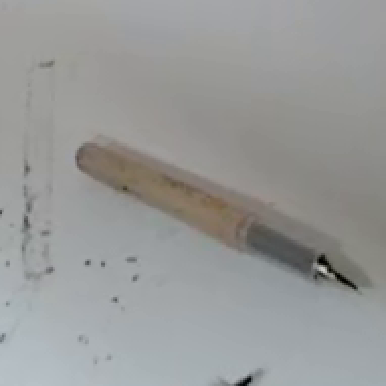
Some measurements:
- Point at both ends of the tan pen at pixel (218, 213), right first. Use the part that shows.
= (364, 281) and (79, 147)
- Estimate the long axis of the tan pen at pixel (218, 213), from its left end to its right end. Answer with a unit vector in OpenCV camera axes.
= [0.72, 0.30, -0.63]
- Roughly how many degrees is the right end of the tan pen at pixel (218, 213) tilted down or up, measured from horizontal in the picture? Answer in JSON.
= {"direction": "down", "degrees": 25}
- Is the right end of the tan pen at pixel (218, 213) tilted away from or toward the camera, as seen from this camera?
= Toward.
